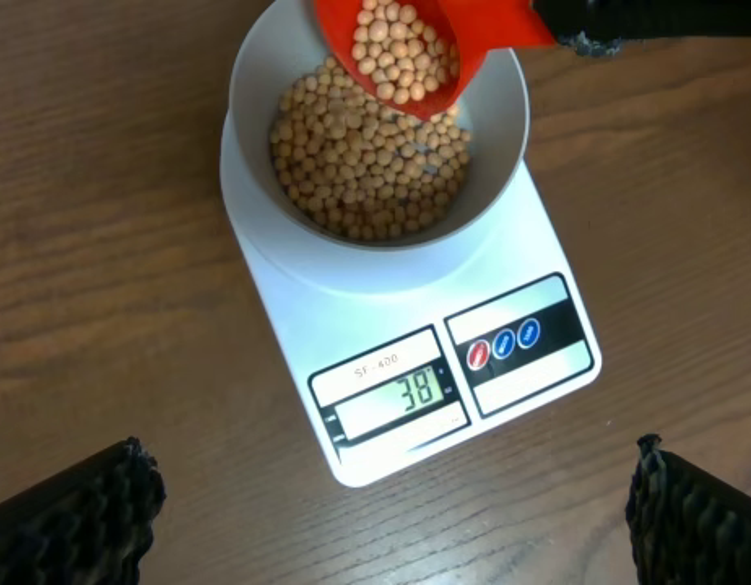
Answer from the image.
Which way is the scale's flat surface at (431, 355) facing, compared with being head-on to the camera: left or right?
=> right
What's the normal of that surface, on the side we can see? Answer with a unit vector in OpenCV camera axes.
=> (0.10, -0.01, -0.99)
